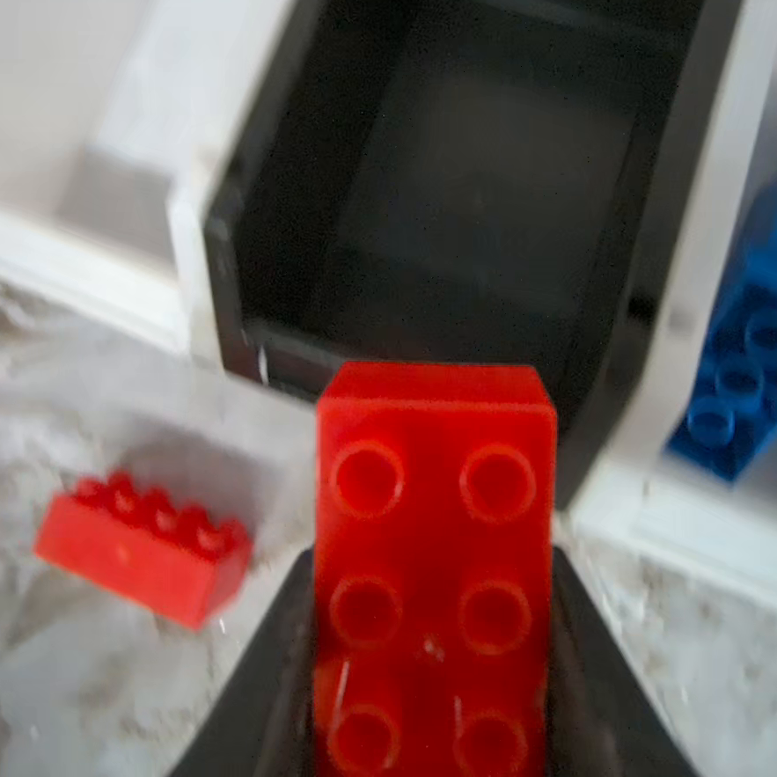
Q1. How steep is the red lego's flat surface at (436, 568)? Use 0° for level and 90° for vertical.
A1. 12 deg

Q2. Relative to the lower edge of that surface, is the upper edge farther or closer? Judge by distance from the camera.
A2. closer

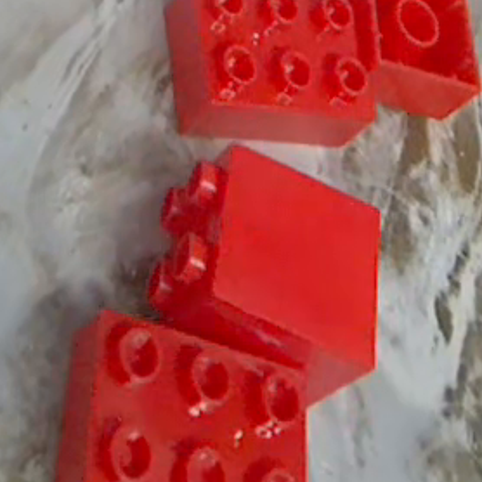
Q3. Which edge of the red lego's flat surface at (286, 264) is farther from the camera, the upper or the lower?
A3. upper

